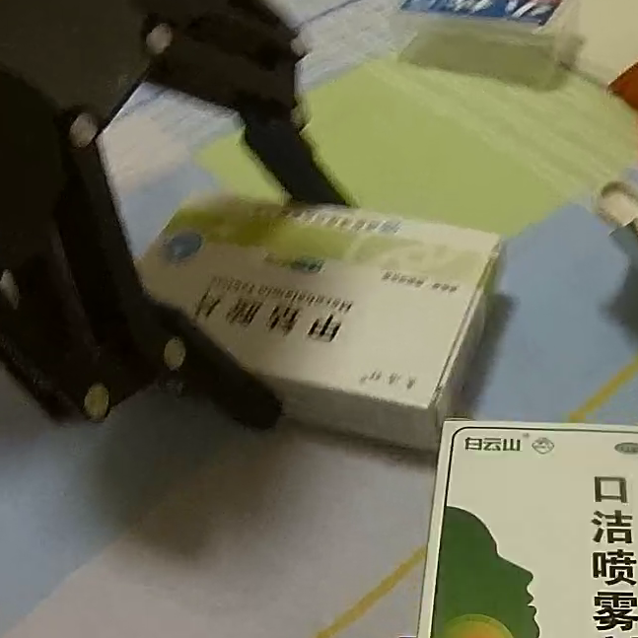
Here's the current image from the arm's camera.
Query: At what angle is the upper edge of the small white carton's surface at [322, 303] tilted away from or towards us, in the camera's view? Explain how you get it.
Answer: Normal (right, down, forward): x=-0.23, y=-0.61, z=-0.76
Result: 40 degrees away.
